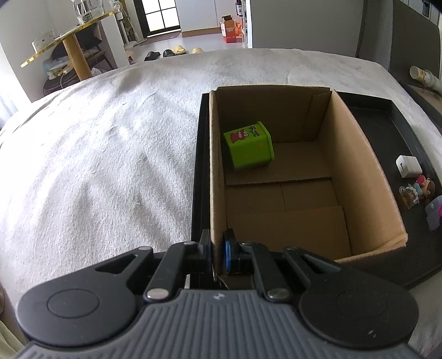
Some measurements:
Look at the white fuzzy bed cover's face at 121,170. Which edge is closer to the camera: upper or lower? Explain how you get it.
Normal (right, down, forward): (-0.11, -0.60, -0.80)
Result: The lower edge.
